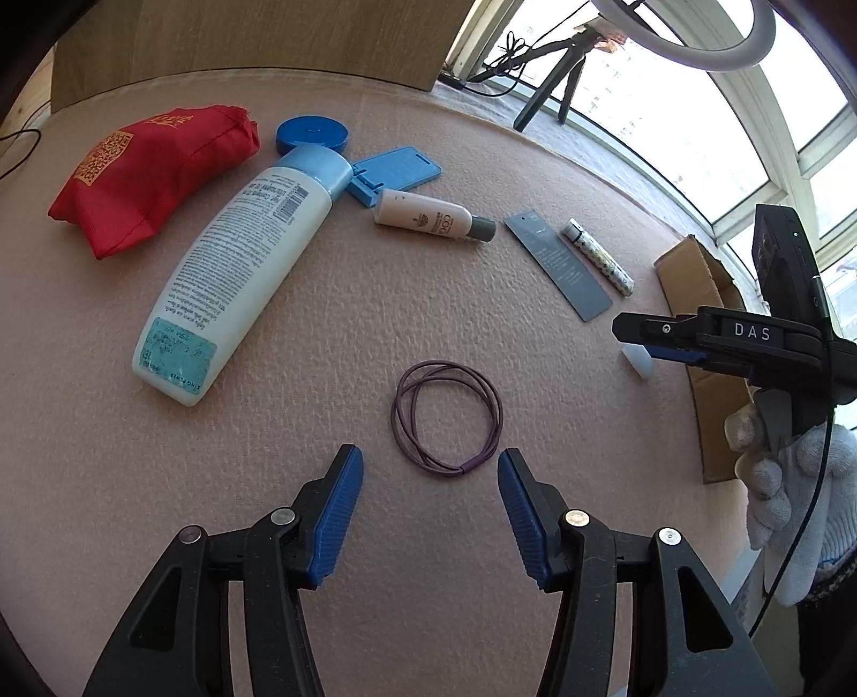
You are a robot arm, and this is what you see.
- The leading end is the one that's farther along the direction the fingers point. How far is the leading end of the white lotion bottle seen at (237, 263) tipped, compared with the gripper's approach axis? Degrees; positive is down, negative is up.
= -51
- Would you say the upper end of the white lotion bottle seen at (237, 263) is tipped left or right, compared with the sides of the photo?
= Right.
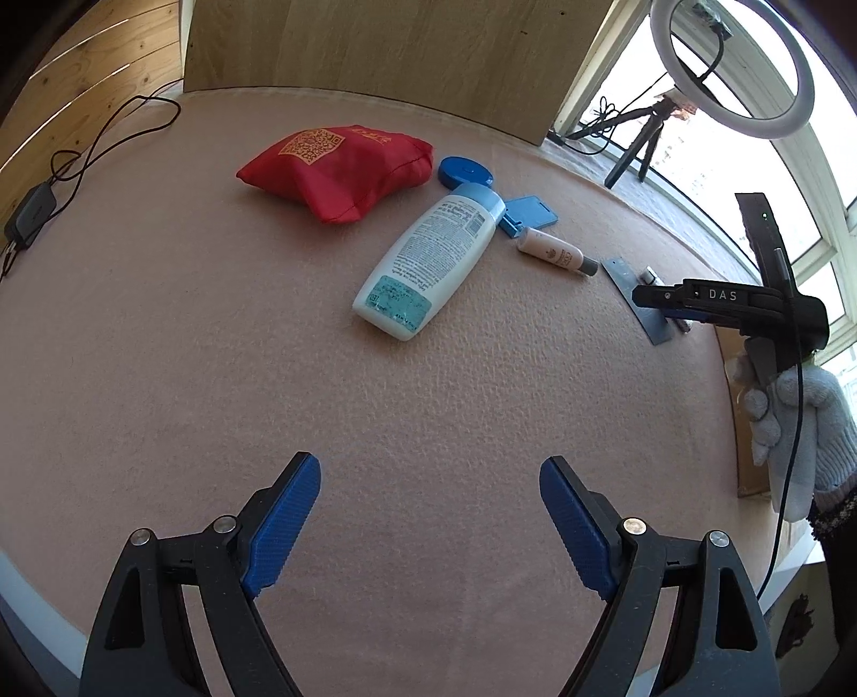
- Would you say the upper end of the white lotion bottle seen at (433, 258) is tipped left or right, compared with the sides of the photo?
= Right.
